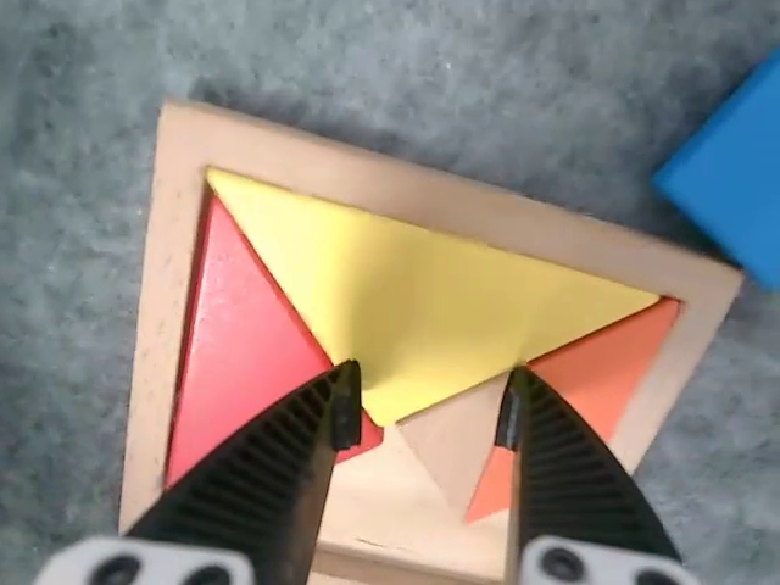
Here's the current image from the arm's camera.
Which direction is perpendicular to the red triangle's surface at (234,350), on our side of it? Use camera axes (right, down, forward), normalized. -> (-0.05, 0.42, -0.91)
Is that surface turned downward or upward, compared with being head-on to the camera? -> downward
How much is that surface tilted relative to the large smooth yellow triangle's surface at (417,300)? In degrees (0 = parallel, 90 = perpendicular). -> 2 degrees
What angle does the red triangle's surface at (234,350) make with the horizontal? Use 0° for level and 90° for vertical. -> 2 degrees
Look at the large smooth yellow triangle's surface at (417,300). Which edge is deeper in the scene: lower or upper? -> the lower edge
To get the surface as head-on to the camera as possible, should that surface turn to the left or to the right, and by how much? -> turn it to the right by 1 degree
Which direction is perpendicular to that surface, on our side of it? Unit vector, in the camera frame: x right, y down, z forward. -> (-0.06, 0.44, -0.90)
